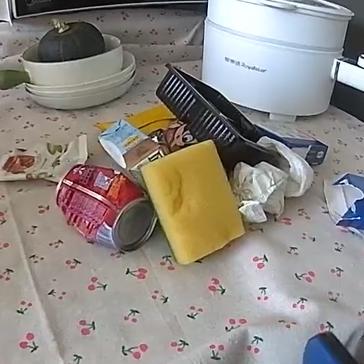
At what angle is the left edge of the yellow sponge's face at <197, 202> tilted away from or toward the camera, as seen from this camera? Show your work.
Normal (right, down, forward): x=0.35, y=0.00, z=-0.94
Result: 23° toward the camera.

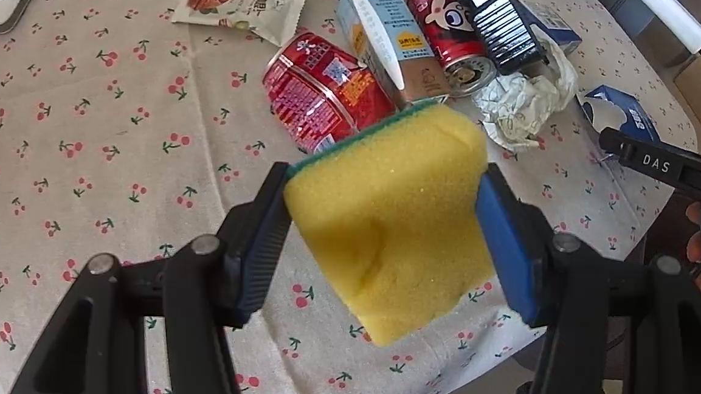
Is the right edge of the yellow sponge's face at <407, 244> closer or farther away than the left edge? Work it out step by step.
Normal (right, down, forward): x=0.23, y=0.53, z=-0.82
Result: Farther away.

